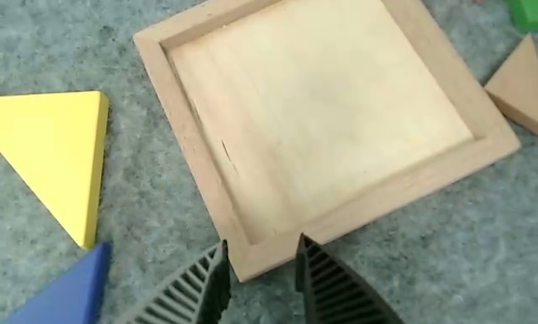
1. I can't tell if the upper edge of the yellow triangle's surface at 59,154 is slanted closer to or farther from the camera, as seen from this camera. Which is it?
farther
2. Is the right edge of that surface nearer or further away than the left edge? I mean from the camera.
nearer
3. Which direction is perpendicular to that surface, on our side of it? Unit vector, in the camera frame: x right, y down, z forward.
x=-0.11, y=-0.31, z=-0.94
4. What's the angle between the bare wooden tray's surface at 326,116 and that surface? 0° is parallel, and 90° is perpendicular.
2 degrees
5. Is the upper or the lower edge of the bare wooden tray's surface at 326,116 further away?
upper
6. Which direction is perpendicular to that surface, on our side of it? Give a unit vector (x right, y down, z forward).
x=-0.10, y=-0.27, z=-0.96
